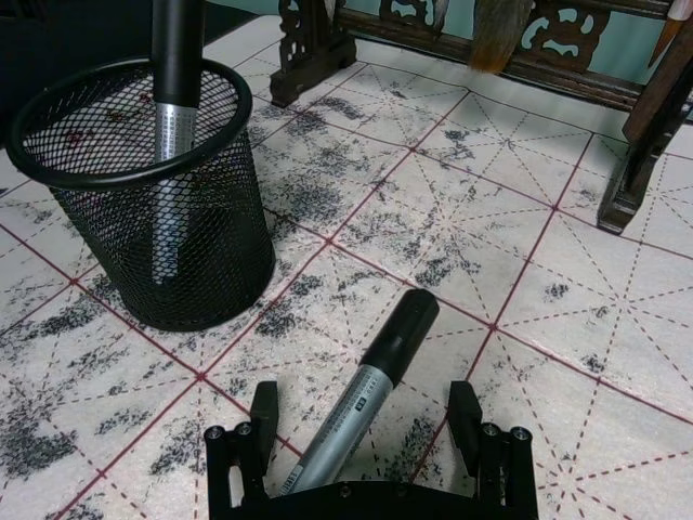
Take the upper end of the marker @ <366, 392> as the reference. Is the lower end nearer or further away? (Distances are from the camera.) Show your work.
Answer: Ends: lower <296, 505>; upper <428, 292>
Axis, upper to lower (right, down, forward): [-0.54, 0.68, -0.50]
Result: nearer
